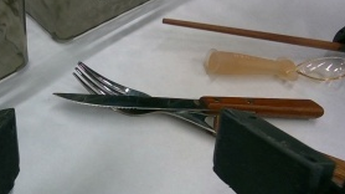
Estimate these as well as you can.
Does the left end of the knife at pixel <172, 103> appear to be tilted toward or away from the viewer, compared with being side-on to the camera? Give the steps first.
Ends: left <55, 99>; right <323, 108>
Axis, right to left (right, down, forward): [-0.92, -0.04, -0.40]
Result: Toward the viewer.

